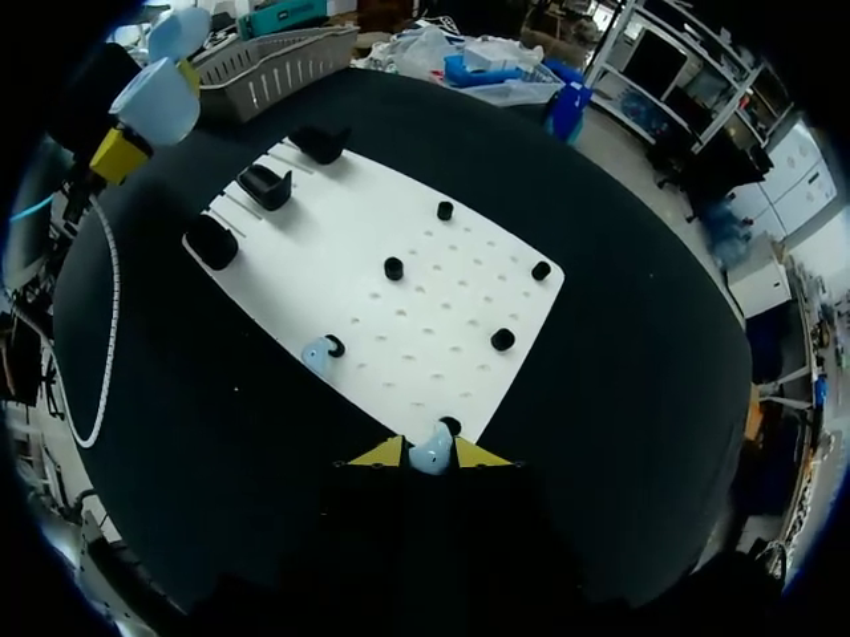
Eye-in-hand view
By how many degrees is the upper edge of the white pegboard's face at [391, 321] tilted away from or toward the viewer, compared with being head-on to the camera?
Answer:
Away by 17°
